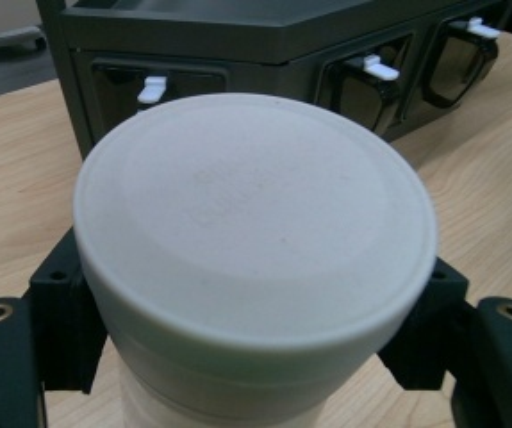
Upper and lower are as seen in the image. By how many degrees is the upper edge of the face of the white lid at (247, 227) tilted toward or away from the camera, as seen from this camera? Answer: Away by 39 deg.
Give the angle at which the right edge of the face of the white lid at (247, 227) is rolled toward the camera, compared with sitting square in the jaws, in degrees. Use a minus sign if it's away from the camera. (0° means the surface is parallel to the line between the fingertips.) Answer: -2
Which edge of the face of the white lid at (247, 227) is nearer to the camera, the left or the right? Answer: Left.
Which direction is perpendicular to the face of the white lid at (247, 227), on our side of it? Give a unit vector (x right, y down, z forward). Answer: x=0.16, y=-0.65, z=-0.74
